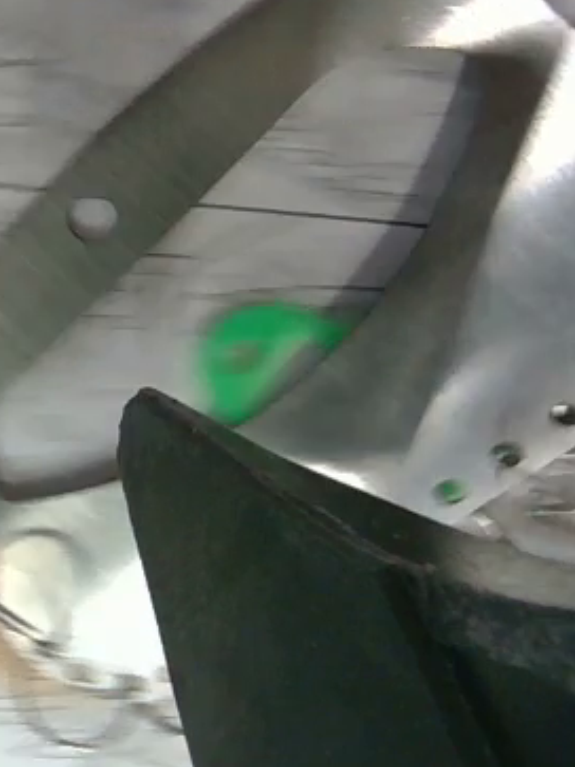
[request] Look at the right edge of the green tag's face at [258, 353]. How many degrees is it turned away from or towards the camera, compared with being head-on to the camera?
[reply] 4 degrees away from the camera.
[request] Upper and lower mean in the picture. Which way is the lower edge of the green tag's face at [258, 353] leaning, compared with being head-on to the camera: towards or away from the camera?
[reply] Away from the camera.
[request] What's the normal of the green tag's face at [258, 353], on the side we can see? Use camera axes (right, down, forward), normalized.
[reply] x=0.09, y=0.46, z=-0.89
